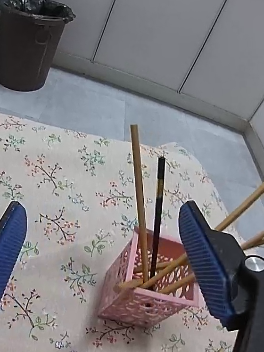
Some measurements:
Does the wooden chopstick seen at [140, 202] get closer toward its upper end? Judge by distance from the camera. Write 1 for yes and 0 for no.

1

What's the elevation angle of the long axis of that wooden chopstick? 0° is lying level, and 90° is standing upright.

47 degrees

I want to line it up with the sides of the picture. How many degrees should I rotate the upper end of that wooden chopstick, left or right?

Turn it 5 degrees right

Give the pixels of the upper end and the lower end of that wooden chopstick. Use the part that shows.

[133, 124] and [145, 281]

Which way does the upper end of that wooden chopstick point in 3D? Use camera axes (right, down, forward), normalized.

[-0.09, -0.97, -0.23]

